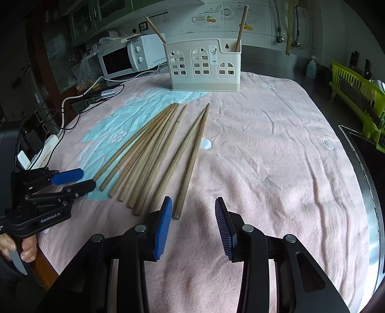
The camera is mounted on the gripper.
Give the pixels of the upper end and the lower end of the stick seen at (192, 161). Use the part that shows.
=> (209, 103) and (176, 219)
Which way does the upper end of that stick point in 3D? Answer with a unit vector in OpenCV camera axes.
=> (0.21, -0.72, 0.66)
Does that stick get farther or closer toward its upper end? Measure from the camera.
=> farther
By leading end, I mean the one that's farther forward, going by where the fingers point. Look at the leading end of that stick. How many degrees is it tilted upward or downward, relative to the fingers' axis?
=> upward by 36 deg
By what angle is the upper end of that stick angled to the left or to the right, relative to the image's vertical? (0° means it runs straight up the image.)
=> to the right by 16 deg
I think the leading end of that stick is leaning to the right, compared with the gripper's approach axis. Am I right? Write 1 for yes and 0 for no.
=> 1
